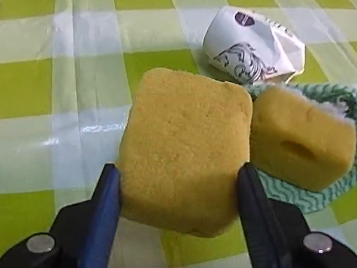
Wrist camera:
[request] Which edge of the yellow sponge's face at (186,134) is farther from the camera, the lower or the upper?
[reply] Upper
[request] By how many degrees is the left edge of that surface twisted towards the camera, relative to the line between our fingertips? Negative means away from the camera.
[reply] 5
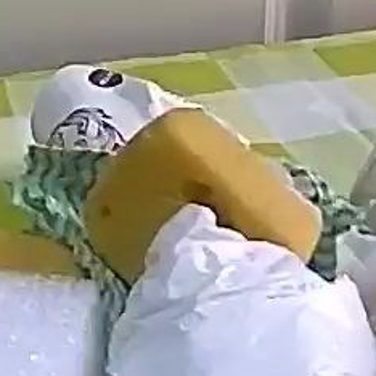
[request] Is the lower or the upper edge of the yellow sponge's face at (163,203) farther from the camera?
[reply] Lower
